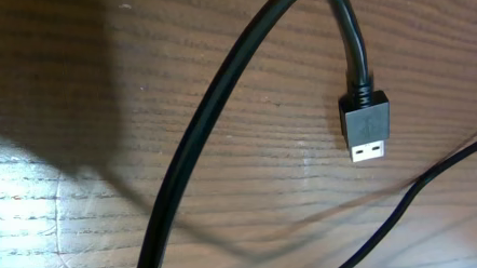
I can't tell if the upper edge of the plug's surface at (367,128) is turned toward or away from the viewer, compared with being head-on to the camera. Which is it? toward the viewer
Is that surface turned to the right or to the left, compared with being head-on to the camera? to the right
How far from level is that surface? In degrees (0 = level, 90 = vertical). 18 deg
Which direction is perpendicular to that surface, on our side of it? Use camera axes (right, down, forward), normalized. (0.32, 0.67, -0.67)
